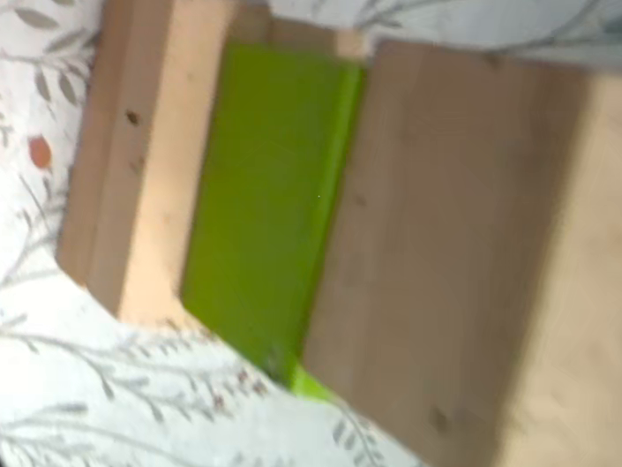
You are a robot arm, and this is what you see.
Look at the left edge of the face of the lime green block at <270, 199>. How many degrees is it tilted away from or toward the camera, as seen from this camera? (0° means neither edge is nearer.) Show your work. Normal (right, down, forward): [-0.66, -0.07, -0.75]
Result: Away by 44 degrees.
